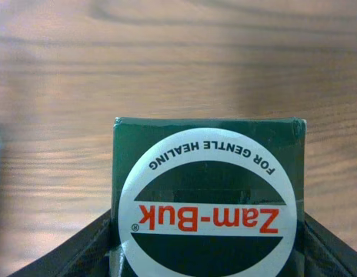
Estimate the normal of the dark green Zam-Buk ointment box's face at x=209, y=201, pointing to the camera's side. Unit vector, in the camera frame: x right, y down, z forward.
(-0.11, -0.05, -0.99)
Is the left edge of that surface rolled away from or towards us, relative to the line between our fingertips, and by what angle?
0°
